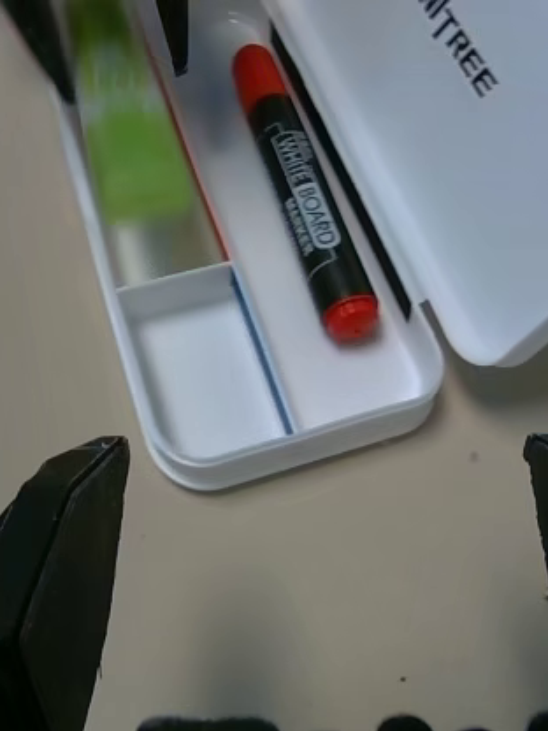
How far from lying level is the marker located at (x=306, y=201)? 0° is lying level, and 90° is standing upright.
1°.
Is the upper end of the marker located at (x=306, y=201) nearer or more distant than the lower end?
More distant.
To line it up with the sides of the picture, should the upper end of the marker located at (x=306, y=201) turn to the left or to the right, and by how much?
Turn it 21° right.
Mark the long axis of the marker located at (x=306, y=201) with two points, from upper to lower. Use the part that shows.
(x=247, y=46) and (x=359, y=341)
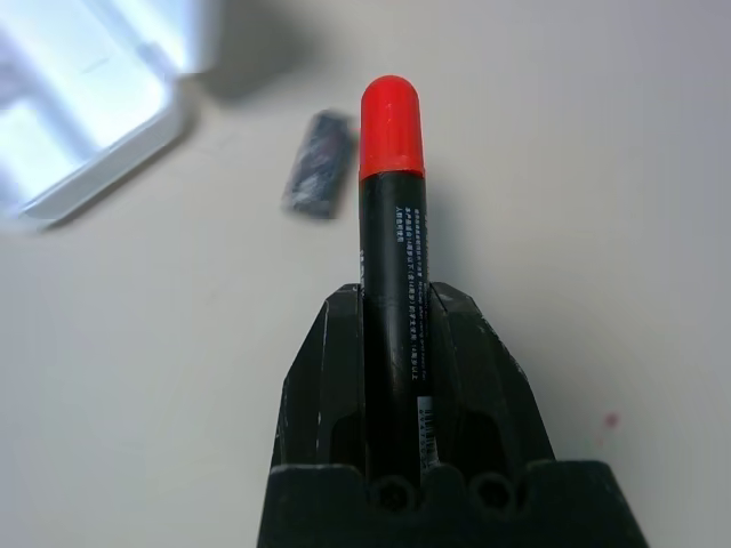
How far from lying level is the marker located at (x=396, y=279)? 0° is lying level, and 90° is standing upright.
4°.
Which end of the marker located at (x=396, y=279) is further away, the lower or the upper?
Upper.
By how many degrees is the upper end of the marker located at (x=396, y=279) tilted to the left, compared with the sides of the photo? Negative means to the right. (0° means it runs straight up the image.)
2
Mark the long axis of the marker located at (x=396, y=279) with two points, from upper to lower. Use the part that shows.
(x=389, y=76) and (x=402, y=485)
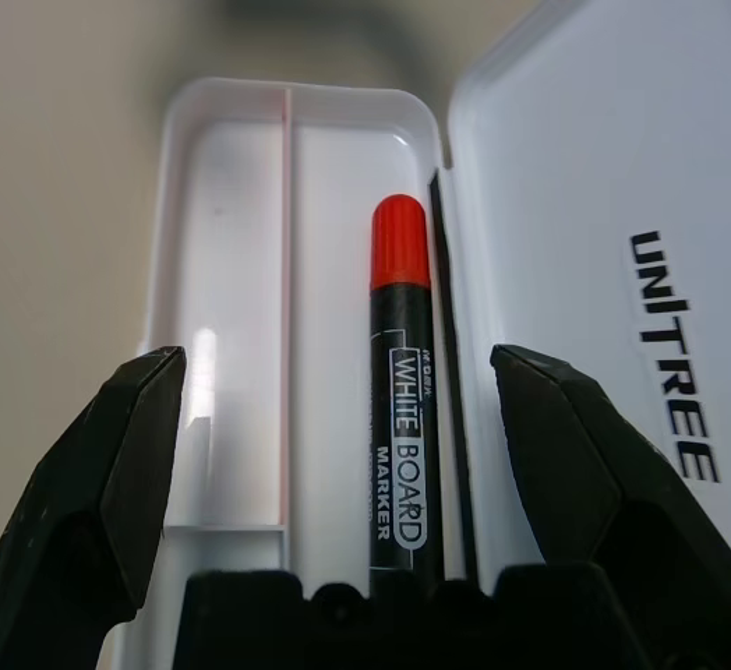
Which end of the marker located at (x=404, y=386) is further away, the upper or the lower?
Upper.
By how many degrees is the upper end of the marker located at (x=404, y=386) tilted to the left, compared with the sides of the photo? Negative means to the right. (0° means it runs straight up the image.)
2
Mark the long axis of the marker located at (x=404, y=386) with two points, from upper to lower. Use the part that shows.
(x=397, y=194) and (x=411, y=590)
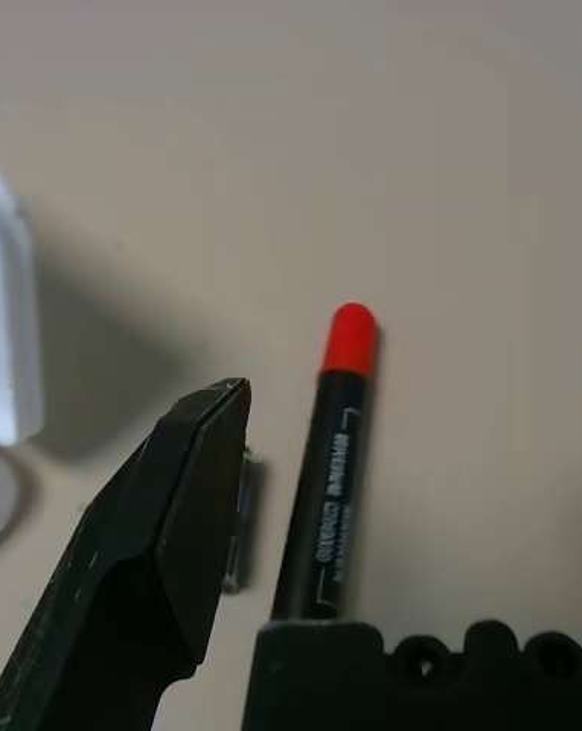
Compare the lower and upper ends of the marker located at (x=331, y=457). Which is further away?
Upper.
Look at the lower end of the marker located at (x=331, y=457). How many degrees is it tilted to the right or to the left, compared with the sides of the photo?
10° left.
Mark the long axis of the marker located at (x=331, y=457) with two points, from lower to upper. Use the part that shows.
(x=303, y=623) and (x=358, y=304)
